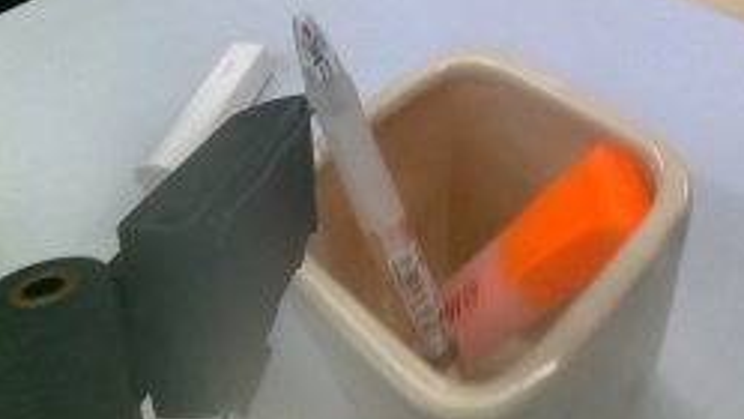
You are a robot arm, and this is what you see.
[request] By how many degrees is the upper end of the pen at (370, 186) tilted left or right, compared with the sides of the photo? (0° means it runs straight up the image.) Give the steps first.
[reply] Ends: upper (297, 15); lower (447, 363)
Result: 23° left.
